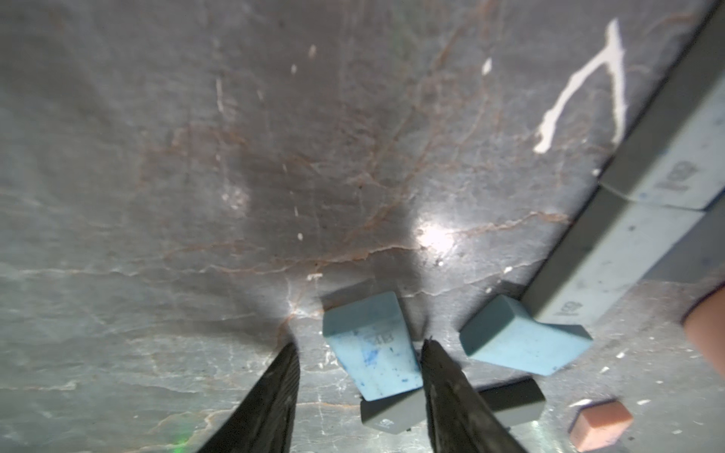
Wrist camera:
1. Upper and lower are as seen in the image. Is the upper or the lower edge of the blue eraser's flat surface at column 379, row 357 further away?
The lower edge
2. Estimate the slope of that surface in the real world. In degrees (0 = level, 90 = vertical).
4 degrees
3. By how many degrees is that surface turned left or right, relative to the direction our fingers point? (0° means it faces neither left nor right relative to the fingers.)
6 degrees right
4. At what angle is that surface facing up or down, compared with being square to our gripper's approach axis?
3 degrees down
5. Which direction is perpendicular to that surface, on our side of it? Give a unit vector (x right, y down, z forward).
x=0.11, y=0.52, z=-0.85
